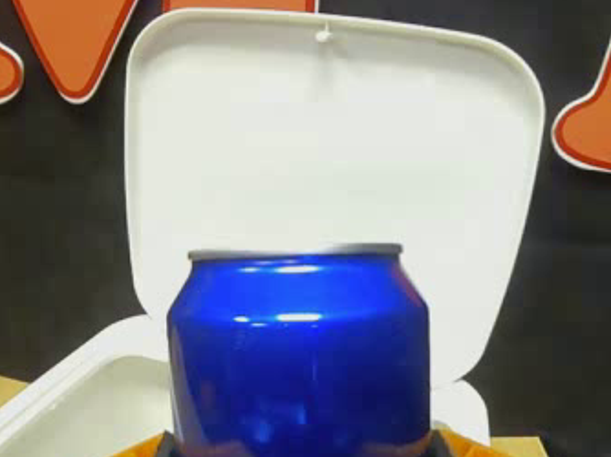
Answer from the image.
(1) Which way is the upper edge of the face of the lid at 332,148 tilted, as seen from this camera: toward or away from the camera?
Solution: Toward.
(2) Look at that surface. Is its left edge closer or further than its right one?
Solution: Further.
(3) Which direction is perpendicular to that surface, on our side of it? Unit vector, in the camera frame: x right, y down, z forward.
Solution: [-0.22, 0.43, -0.88]
